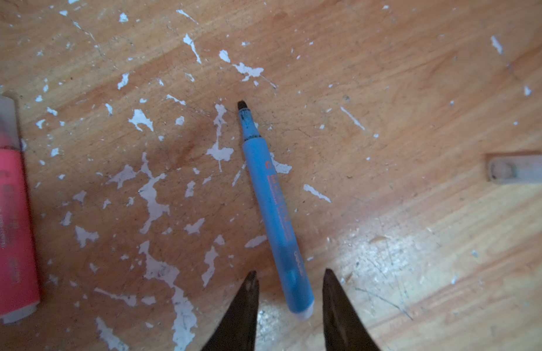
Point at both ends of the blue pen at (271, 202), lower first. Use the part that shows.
(306, 318) and (240, 100)

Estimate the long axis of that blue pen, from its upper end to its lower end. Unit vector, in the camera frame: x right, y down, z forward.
[0.31, 0.94, -0.11]

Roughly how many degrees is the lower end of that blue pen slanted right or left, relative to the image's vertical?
17 deg right

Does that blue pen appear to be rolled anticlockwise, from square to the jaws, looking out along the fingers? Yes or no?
yes

